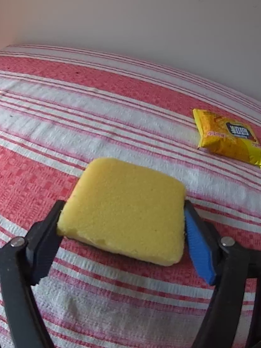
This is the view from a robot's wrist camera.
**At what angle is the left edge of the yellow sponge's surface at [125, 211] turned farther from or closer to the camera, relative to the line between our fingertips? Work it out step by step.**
Normal (right, down, forward): [0.18, -0.59, -0.79]
Line between the fingertips: [1.00, 0.00, 0.05]
Result: 8° closer to the camera

